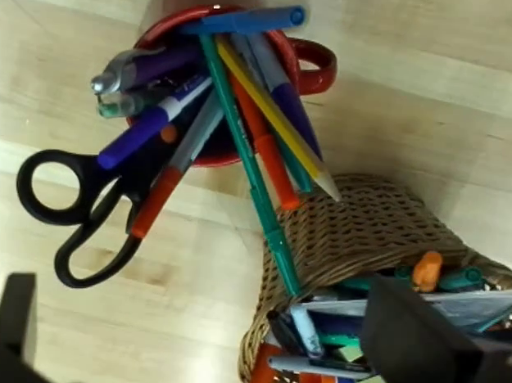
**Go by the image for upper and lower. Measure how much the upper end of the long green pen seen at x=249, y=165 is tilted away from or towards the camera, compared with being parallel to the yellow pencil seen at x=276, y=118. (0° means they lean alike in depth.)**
31° towards the camera

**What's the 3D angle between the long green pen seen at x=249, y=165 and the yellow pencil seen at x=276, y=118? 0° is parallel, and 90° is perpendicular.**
34°

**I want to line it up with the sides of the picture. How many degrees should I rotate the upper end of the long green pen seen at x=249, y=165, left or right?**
turn it 19° right

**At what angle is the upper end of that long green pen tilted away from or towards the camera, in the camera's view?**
5° towards the camera

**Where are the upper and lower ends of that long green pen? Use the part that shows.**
x=203, y=33 and x=295, y=295

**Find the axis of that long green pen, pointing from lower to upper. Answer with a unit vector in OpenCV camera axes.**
(-0.33, -0.94, -0.13)

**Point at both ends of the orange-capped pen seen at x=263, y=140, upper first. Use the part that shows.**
x=231, y=70 and x=294, y=209

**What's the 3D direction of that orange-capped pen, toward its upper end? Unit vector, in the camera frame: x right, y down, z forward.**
(-0.36, -0.86, 0.35)

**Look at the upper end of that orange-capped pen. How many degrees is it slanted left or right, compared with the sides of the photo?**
24° left

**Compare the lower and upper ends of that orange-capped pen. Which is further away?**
the upper end

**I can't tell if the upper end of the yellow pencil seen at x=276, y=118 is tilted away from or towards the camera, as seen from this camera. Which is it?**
away from the camera

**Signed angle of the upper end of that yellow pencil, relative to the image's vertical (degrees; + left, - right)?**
38

